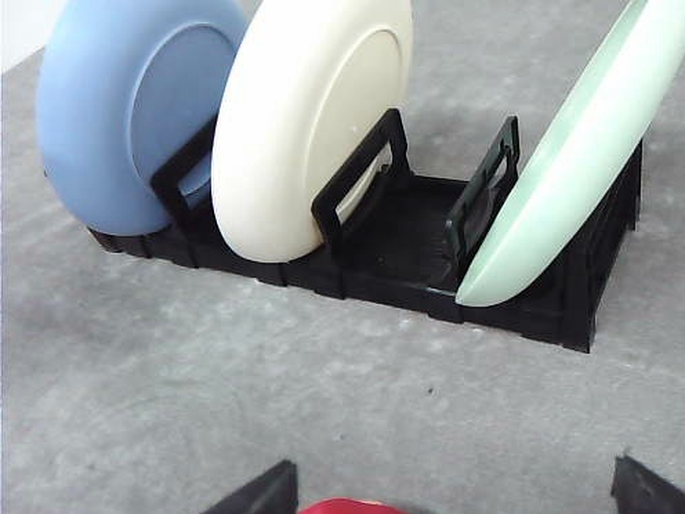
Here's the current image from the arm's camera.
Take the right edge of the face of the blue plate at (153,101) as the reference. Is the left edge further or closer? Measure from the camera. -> Closer.
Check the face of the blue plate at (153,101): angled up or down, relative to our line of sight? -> Down.
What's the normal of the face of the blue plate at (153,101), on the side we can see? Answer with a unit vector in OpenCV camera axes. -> [0.85, 0.37, -0.36]
